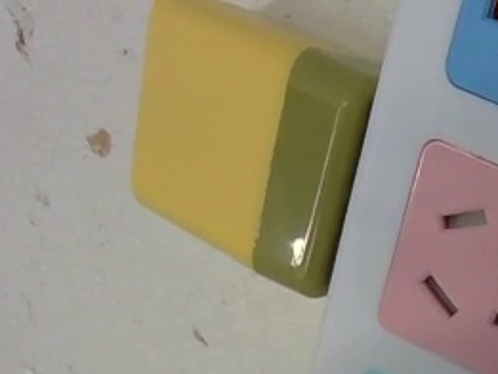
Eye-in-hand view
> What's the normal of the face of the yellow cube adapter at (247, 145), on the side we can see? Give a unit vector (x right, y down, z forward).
[-0.64, 0.10, -0.76]
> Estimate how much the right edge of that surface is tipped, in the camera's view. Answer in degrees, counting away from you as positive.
-40
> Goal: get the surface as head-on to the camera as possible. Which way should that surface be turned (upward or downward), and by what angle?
turn it 4 degrees up
